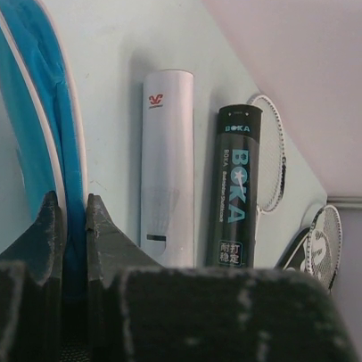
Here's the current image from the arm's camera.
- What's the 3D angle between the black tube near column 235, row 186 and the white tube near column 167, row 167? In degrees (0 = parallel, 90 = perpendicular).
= 10 deg
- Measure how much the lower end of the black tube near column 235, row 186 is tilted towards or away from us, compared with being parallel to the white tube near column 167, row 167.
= towards us by 10 deg
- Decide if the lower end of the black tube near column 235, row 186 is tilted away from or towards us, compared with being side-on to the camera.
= towards us
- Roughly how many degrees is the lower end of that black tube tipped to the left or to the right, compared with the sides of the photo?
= to the left by 3 deg
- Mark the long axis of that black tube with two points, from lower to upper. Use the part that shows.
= column 231, row 269 and column 239, row 104
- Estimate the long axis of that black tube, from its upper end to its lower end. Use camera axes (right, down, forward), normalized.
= [-0.08, 0.98, -0.19]
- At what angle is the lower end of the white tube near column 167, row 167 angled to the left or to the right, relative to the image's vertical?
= 0 deg
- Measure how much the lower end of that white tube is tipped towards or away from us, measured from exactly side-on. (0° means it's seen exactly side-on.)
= towards us by 4 deg
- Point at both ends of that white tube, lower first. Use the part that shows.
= column 166, row 266 and column 167, row 70
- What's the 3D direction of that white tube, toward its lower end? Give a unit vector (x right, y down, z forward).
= [-0.01, 1.00, -0.03]
